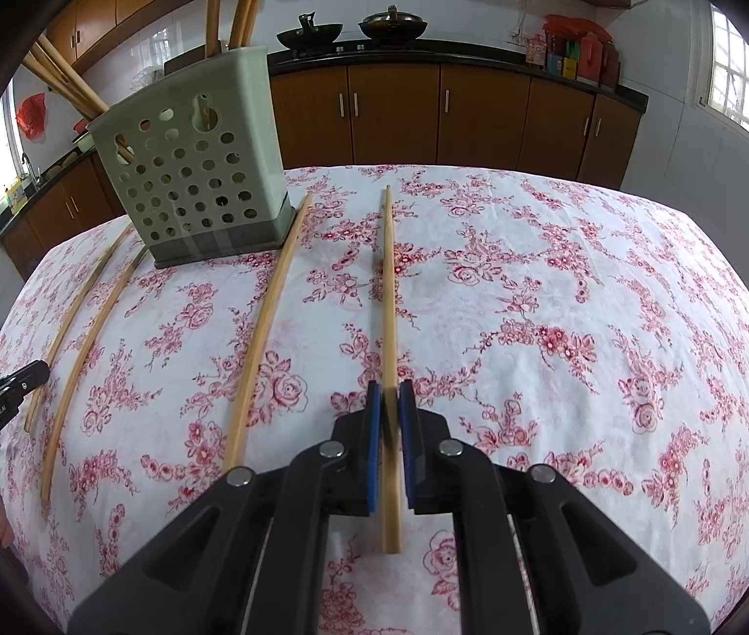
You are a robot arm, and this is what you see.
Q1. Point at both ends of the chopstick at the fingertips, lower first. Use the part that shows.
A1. (391, 553) and (388, 185)

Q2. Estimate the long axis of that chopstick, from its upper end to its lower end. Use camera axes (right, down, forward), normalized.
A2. (-0.02, 0.77, -0.63)

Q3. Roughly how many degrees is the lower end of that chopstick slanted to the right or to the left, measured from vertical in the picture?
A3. 1 deg to the right

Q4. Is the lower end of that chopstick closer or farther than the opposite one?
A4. closer

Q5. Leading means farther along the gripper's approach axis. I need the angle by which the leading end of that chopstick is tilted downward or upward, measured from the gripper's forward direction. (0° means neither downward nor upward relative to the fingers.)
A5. 36 deg upward

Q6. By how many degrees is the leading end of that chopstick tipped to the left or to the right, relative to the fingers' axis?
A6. 0 deg

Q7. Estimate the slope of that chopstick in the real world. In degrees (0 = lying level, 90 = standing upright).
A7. 1 deg

